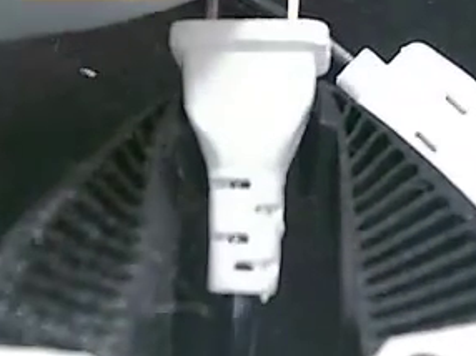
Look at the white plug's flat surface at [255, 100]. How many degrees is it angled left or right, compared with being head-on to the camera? Left by 4°
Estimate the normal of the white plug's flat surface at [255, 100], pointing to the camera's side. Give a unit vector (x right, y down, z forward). (-0.09, -0.06, -0.99)
